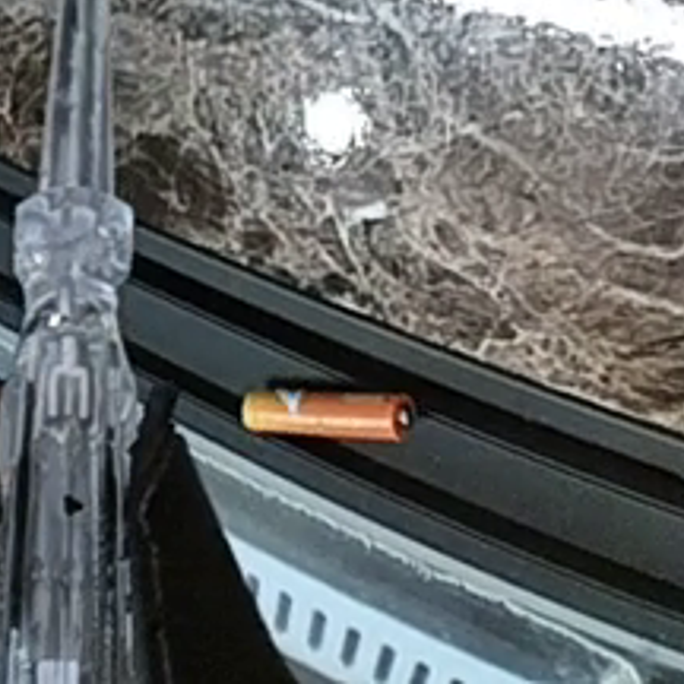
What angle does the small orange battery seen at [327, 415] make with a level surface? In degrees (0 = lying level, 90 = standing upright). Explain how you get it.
Ends: left [241, 410]; right [413, 418]
Axis, right to left (right, down, forward): (-0.88, -0.02, 0.48)
Up: (-0.50, 0.49, -0.72)
Result: 5 deg
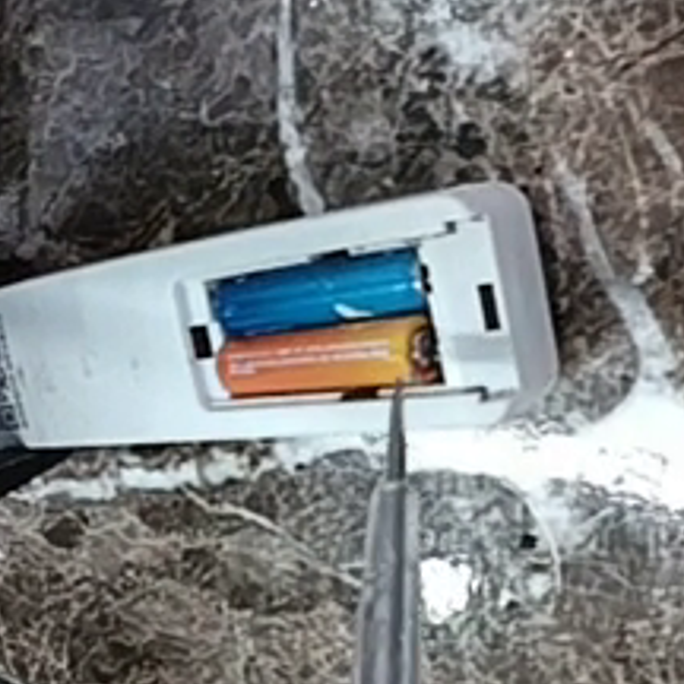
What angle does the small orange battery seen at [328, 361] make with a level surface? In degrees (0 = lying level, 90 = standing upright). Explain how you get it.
Ends: right [438, 348]; left [218, 374]
Axis, left to right (right, down, forward): (0.76, -0.10, -0.64)
Up: (-0.56, 0.20, -0.81)
Result: 4 deg
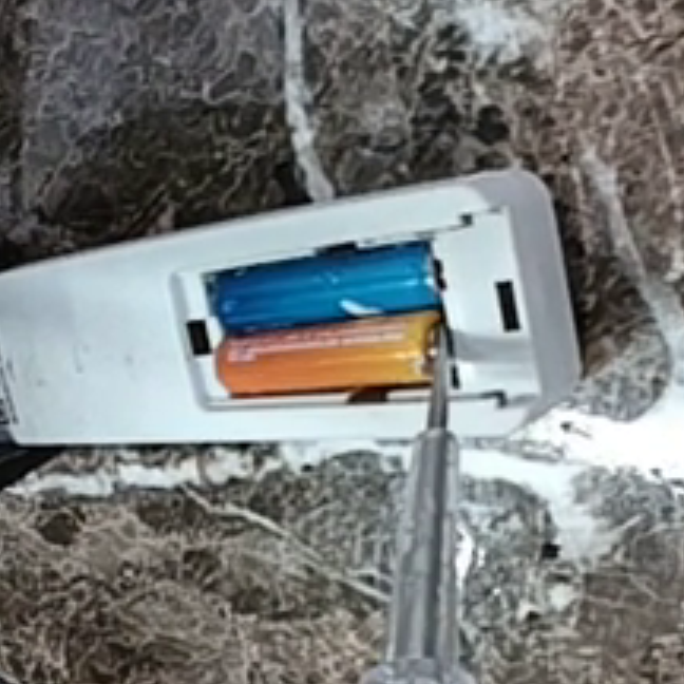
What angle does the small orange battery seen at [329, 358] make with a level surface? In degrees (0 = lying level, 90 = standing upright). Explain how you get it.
Ends: right [441, 347]; left [217, 370]
Axis, left to right (right, down, forward): (0.82, -0.09, -0.57)
Up: (-0.56, 0.22, -0.80)
Result: 1 deg
